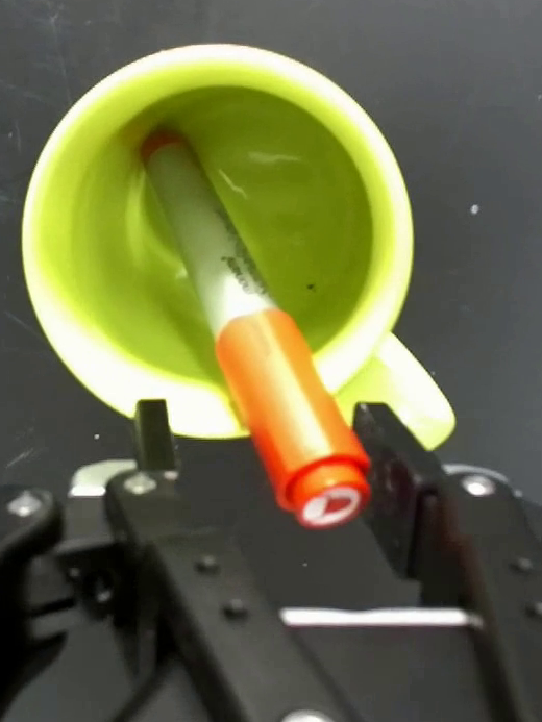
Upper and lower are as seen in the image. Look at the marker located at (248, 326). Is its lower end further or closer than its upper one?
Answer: closer
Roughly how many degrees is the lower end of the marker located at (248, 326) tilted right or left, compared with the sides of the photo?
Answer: right by 26°
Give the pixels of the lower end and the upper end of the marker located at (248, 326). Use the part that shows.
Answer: (343, 522) and (155, 132)
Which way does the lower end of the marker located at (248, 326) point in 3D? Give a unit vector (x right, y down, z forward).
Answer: [0.33, 0.68, -0.66]
